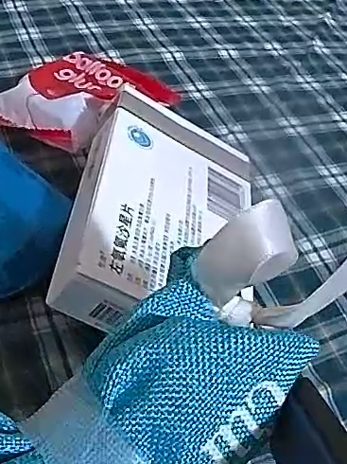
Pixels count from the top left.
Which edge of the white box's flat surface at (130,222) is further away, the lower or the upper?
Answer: Upper
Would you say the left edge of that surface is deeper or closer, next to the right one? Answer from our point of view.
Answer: Closer
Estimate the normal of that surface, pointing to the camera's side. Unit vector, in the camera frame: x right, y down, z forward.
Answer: [0.56, -0.40, -0.72]
